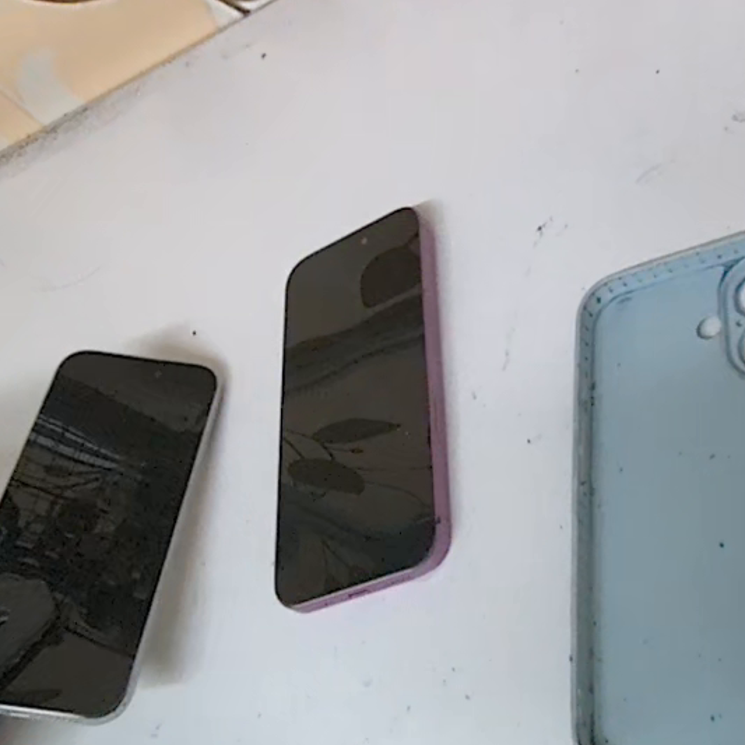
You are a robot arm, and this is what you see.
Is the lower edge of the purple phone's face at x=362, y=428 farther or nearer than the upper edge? nearer
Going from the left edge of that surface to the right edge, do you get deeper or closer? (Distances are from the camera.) closer
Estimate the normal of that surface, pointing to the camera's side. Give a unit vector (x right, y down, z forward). [-0.59, -0.42, -0.69]
